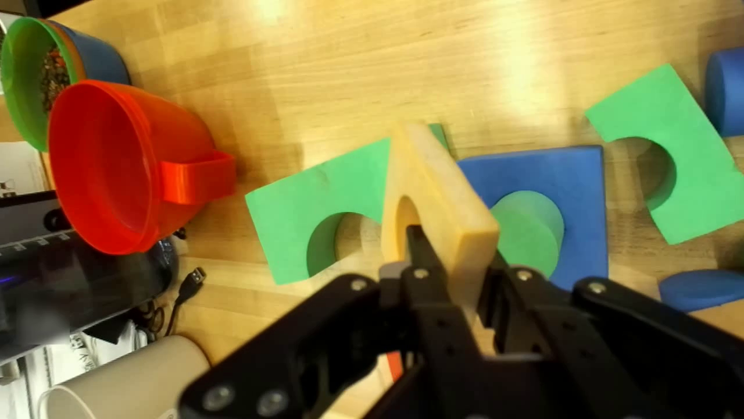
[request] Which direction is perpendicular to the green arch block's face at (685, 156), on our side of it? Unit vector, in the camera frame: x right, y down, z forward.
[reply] [-0.51, 0.21, -0.83]
